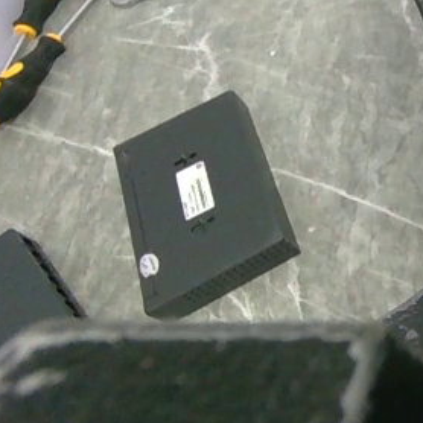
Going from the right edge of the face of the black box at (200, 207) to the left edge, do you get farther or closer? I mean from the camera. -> Farther
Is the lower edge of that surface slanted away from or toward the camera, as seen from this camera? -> Toward the camera
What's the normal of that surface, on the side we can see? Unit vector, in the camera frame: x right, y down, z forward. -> x=-0.49, y=-0.47, z=-0.73
